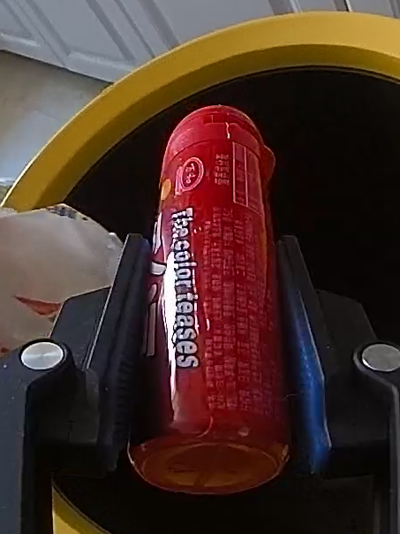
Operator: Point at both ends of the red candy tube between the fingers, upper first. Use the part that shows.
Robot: (212, 106) and (214, 493)
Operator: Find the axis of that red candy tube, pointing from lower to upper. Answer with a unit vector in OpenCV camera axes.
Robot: x=0.01, y=-0.80, z=0.60
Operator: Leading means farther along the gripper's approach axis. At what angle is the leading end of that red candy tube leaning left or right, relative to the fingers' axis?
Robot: 0°.
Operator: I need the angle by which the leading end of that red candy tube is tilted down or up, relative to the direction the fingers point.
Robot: 23° up.
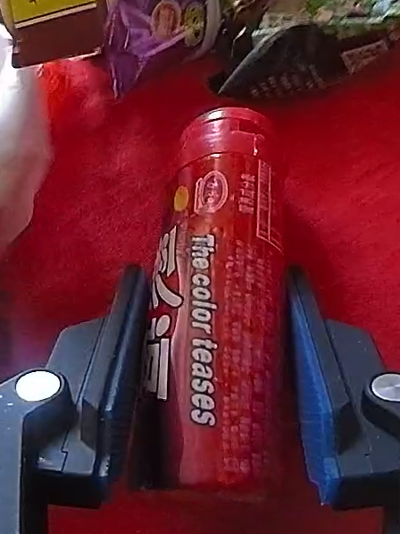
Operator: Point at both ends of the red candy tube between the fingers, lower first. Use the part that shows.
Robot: (201, 492) and (231, 107)
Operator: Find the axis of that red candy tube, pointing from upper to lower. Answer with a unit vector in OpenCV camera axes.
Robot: x=-0.09, y=0.88, z=-0.47
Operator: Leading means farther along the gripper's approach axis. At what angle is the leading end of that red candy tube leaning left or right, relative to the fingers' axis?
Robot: 5° right.
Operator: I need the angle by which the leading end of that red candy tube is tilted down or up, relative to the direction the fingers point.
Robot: 34° up.
